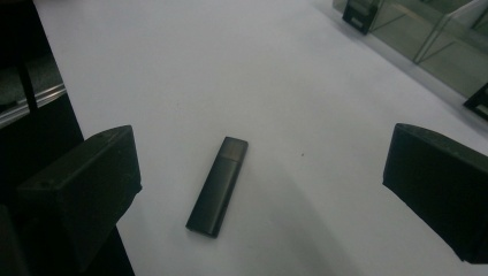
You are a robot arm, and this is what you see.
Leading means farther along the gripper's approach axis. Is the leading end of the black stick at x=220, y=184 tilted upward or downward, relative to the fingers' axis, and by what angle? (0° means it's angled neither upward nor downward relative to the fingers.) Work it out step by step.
Ends: upper x=238, y=138; lower x=200, y=234
Axis, lower to upper (right, down, forward): x=0.31, y=-0.81, z=0.49
Fingers: x=-0.01, y=-0.31, z=0.95
Result: 41 deg upward

